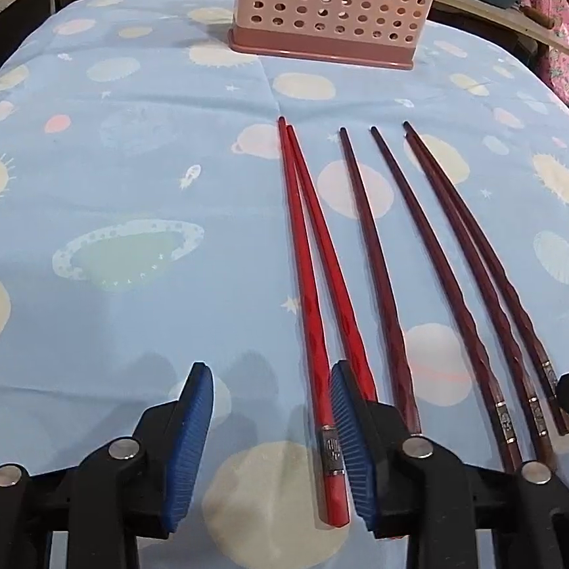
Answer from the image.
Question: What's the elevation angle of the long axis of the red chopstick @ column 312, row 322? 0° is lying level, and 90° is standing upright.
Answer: 0°

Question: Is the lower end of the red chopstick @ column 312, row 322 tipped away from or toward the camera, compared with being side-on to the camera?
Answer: toward

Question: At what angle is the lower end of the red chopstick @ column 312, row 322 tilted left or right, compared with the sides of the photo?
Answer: right by 8°

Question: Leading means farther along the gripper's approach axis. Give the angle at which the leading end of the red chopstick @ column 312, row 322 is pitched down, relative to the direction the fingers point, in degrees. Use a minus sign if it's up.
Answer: -39

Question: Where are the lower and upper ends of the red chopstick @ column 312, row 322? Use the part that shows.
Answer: column 337, row 527 and column 280, row 116

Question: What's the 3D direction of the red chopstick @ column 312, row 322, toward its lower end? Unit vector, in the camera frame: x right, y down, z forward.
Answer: x=0.09, y=0.84, z=-0.54

